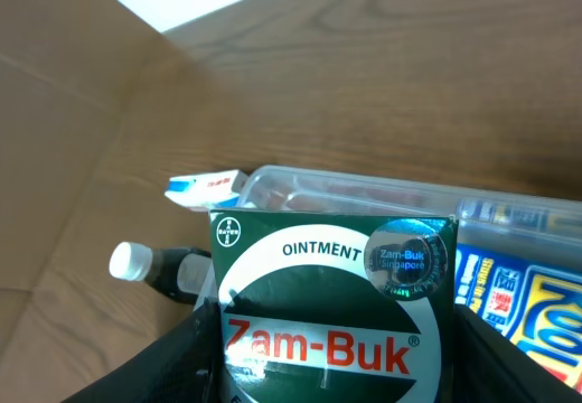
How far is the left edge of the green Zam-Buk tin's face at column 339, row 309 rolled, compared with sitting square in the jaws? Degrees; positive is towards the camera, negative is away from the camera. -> -10
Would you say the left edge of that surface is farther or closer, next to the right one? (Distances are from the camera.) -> farther
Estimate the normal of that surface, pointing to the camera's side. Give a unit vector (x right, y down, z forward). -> x=-0.30, y=-0.04, z=-0.95
